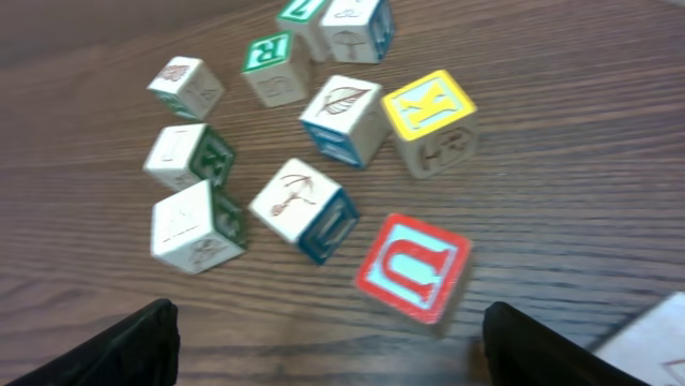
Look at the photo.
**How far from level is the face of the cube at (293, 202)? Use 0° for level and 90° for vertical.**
2°

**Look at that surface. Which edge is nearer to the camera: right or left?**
the right edge

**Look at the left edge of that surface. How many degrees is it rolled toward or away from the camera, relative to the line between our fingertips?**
away from the camera by 19°

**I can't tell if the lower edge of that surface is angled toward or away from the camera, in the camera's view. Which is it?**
toward the camera

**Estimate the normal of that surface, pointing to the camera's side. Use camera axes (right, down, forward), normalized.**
(-0.33, -0.45, -0.83)

